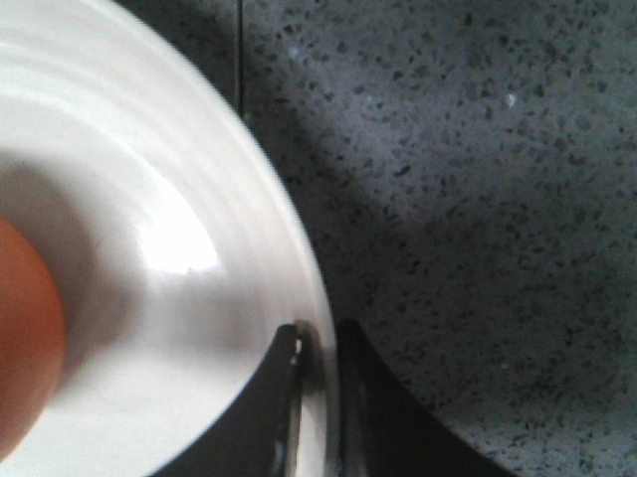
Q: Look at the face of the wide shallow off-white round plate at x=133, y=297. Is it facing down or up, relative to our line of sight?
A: down
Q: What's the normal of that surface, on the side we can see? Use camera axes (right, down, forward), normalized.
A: (-0.07, 0.21, -0.97)
